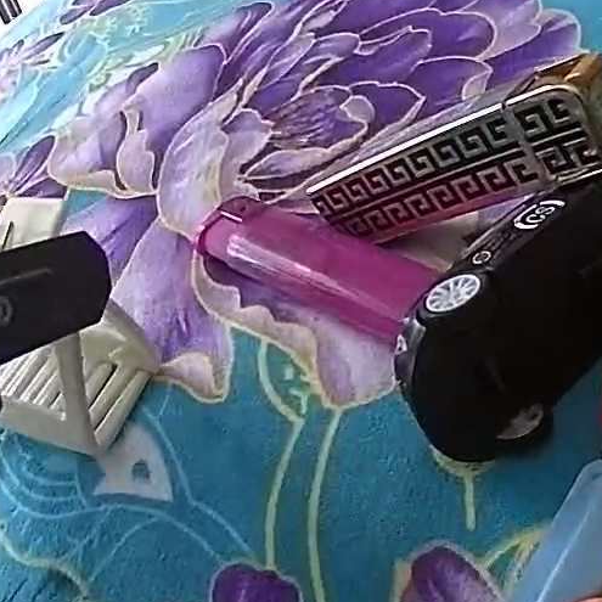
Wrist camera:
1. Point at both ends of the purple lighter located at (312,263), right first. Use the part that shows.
(416,312) and (208,214)
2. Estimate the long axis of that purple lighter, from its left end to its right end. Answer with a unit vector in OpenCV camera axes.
x=0.67, y=0.35, z=-0.66
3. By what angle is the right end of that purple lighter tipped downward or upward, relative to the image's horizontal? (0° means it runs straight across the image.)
25° down.
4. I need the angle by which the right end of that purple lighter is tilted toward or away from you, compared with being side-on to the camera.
43° toward.
